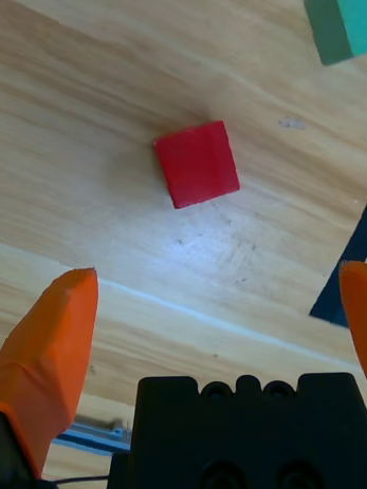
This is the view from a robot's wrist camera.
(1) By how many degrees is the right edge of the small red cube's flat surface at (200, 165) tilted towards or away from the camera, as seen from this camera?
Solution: Away by 6°
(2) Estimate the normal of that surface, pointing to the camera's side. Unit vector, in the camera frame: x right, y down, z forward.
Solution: [0.07, 0.25, -0.96]
